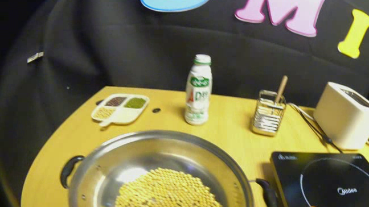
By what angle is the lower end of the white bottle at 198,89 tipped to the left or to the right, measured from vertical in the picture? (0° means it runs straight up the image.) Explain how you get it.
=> Ends: lower 196,124; upper 203,54
Result: to the left by 6°
